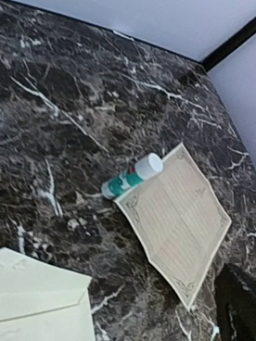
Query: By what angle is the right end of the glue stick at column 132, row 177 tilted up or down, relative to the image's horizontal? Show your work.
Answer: Ends: right column 161, row 159; left column 102, row 194
Result: 30 deg up.
